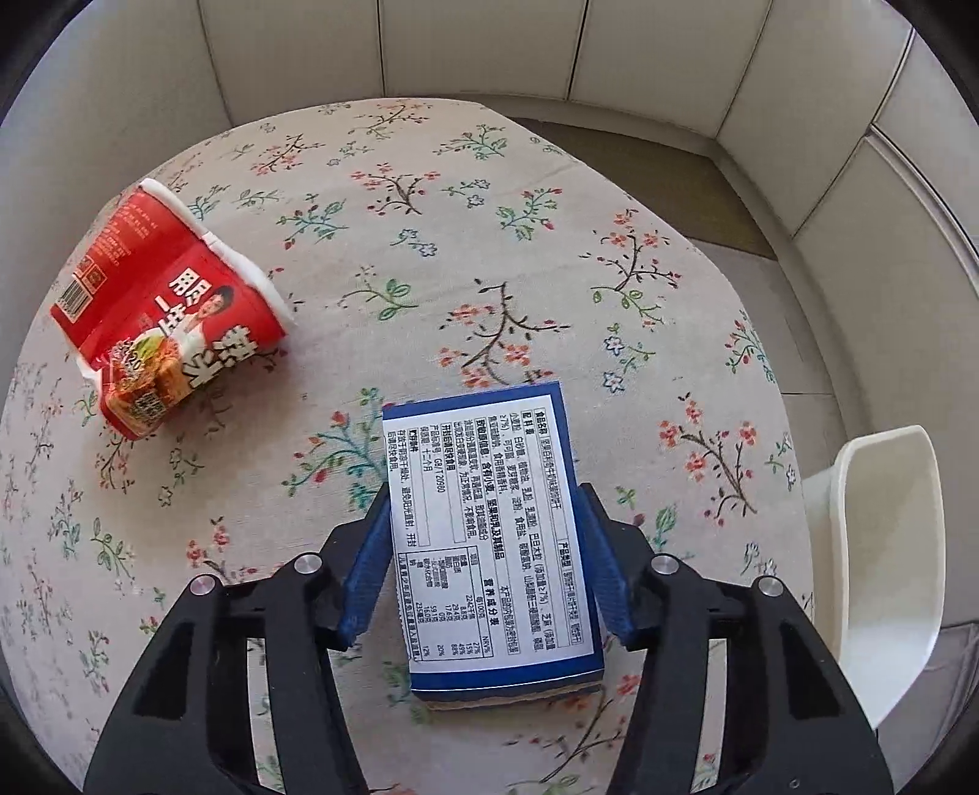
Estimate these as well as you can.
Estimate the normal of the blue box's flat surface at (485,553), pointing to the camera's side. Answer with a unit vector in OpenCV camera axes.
x=-0.06, y=-0.38, z=-0.92
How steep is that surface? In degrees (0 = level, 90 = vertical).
7°
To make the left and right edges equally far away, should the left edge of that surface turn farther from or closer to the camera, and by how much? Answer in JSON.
{"turn": "closer", "degrees": 4}
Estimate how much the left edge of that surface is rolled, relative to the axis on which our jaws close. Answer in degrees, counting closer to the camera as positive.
-4
